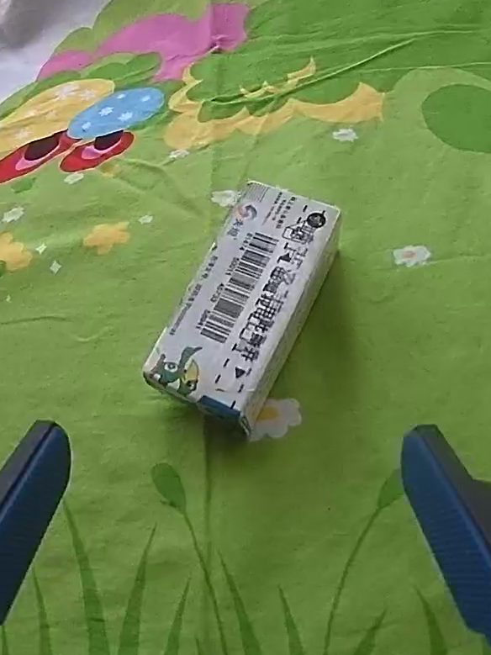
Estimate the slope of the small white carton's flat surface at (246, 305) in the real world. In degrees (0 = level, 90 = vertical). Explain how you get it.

Normal (right, down, forward): (-0.15, -0.40, -0.90)
Up: (-0.21, -0.46, -0.86)
Result: 5 deg

